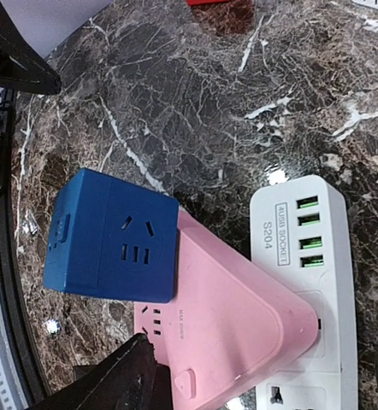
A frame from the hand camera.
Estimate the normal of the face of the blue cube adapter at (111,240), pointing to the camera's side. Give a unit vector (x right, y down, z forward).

(0.62, -0.18, -0.77)

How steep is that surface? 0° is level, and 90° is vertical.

65°

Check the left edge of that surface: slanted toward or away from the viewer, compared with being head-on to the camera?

toward

